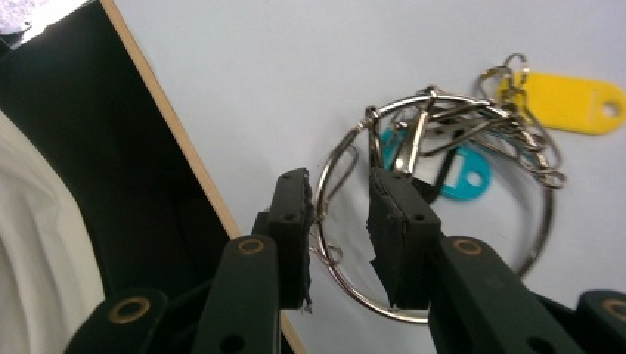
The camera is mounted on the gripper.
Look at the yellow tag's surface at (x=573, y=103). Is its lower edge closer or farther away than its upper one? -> closer
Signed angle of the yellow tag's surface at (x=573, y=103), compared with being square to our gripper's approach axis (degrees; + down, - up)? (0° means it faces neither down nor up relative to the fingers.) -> -23
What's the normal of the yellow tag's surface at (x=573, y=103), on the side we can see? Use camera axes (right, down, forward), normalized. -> x=-0.16, y=-0.09, z=-0.98
